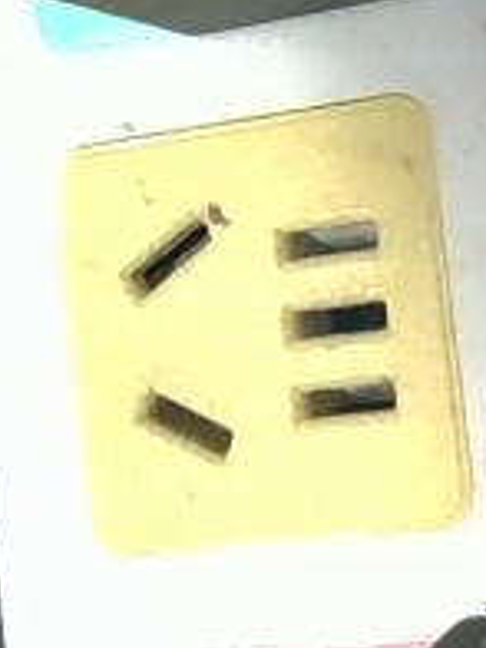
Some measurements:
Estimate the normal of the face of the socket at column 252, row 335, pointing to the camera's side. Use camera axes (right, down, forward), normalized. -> x=-0.52, y=0.05, z=-0.85
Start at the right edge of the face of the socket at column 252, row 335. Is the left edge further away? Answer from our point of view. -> Yes
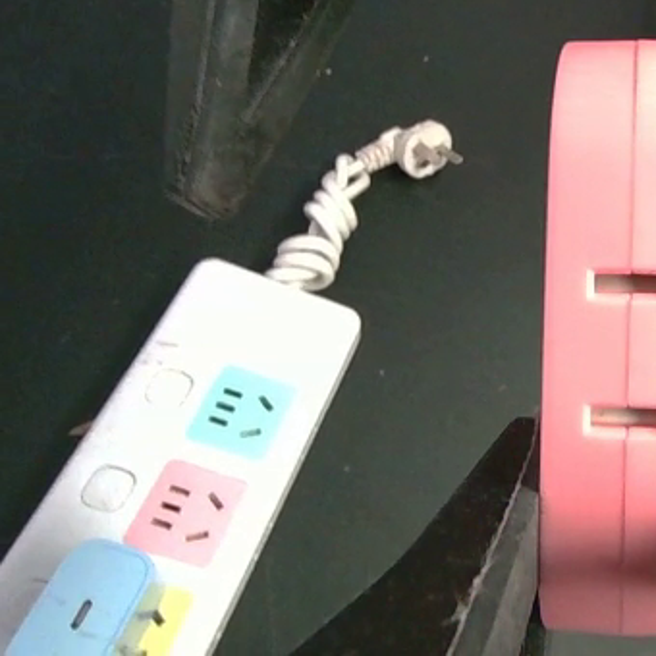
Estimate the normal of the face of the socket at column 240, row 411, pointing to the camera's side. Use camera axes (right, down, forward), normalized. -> x=0.05, y=-0.35, z=-0.94
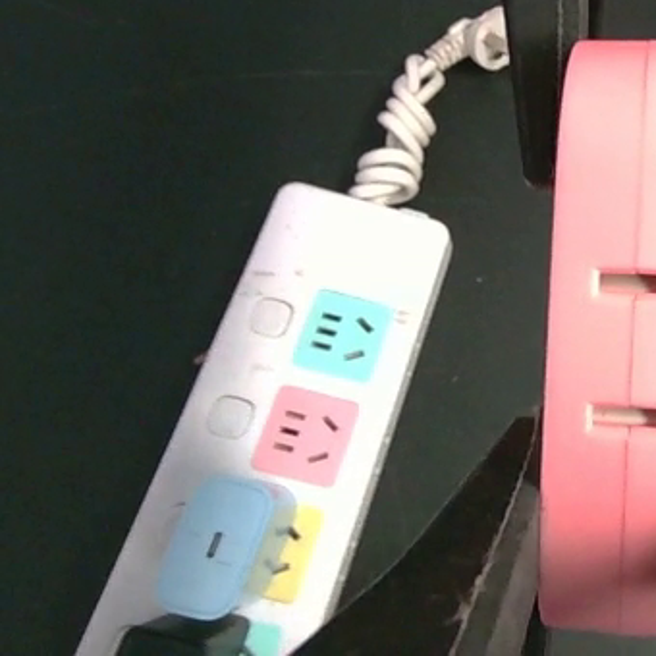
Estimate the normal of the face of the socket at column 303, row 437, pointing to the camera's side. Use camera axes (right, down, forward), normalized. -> x=-0.16, y=-0.21, z=-0.97
